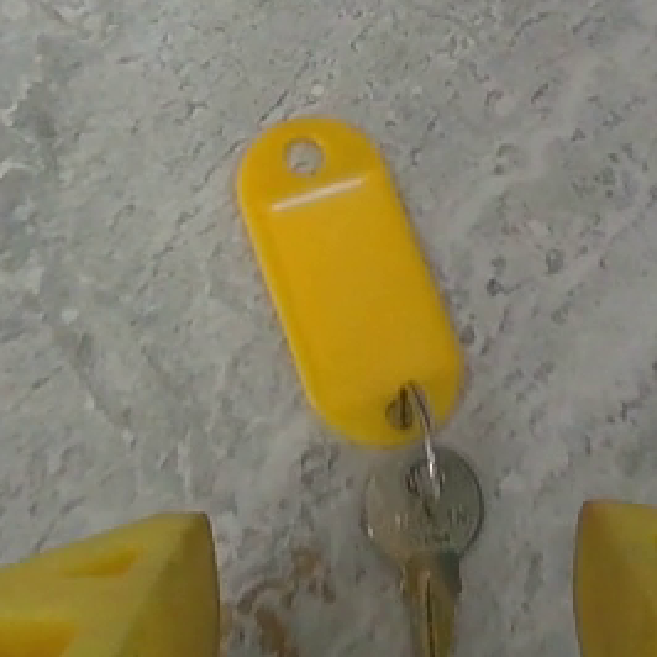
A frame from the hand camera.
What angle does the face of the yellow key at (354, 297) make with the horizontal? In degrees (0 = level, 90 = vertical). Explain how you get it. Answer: Normal (right, down, forward): x=0.09, y=-0.21, z=-0.97
Up: x=0.10, y=-0.20, z=-0.98
Result: 1°
